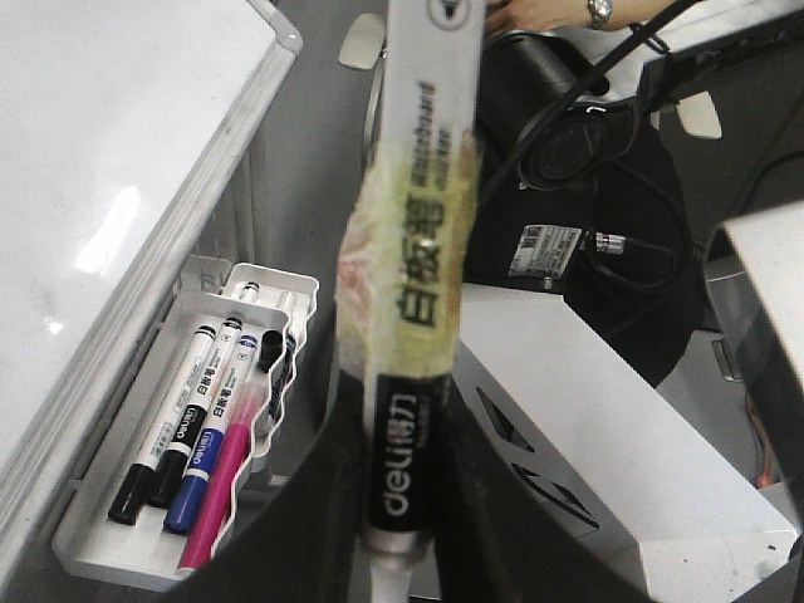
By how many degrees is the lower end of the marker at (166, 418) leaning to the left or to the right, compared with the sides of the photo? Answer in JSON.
{"direction": "left", "degrees": 25}
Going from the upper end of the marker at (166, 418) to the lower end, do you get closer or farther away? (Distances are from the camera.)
closer
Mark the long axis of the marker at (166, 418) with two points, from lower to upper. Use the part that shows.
(119, 522) and (209, 326)
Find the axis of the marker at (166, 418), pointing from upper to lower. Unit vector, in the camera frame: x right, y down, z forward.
x=-0.14, y=0.75, z=-0.65
